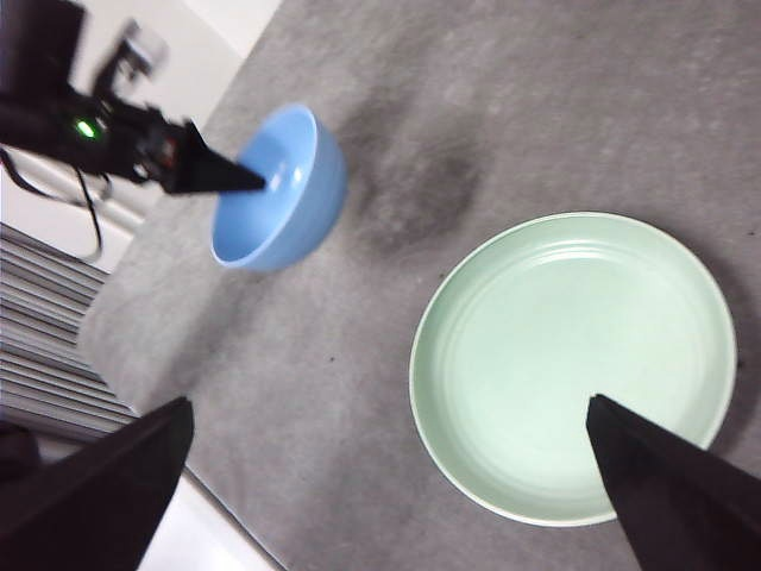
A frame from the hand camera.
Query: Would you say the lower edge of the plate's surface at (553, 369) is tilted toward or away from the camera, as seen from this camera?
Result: Toward the camera
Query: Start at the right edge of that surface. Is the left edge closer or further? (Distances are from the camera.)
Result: Further
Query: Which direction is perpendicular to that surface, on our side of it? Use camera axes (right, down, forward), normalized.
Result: [-0.53, -0.39, -0.76]
